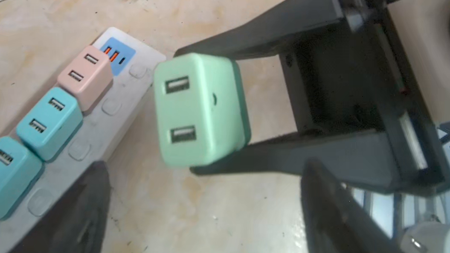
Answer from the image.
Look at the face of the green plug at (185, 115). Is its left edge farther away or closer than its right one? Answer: Farther away
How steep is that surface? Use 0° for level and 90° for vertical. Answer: 45°
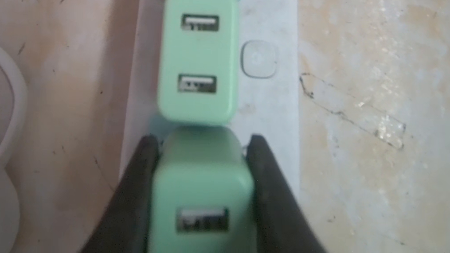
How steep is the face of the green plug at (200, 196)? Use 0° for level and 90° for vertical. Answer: 10°
